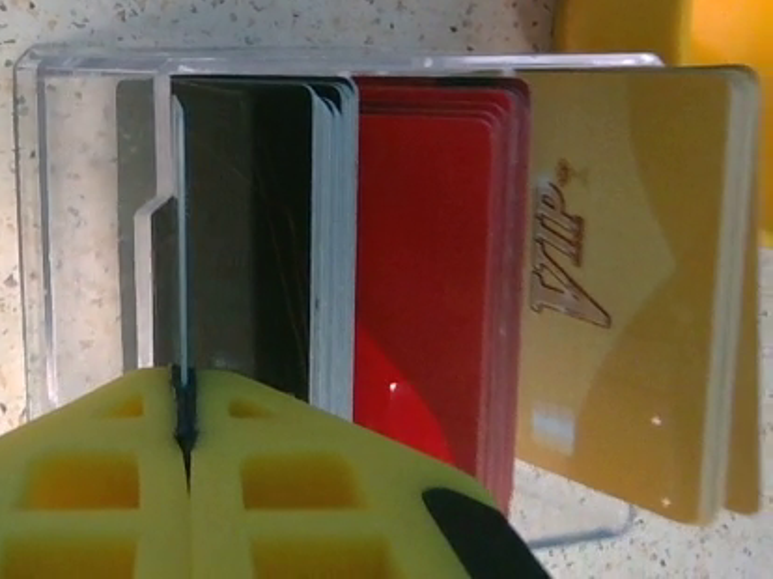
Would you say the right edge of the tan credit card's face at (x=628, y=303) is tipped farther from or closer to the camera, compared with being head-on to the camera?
closer
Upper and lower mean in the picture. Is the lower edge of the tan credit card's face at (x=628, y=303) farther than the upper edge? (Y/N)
Y
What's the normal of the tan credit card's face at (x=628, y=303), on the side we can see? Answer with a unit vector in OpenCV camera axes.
[-0.50, 0.24, -0.83]
